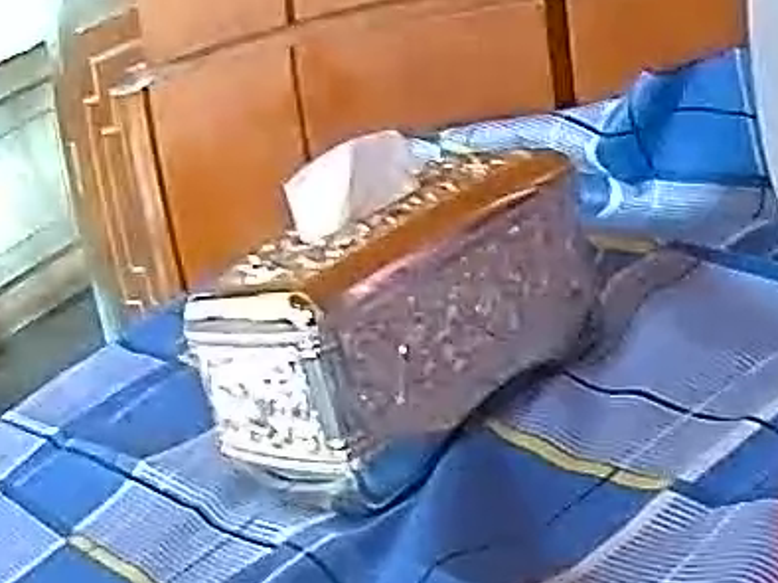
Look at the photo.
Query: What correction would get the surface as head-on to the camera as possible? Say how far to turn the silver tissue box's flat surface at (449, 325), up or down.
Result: turn it up by 2 degrees
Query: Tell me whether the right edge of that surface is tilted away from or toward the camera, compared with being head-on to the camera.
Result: away
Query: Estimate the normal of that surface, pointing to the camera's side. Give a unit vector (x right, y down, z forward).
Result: [0.59, 0.00, -0.81]
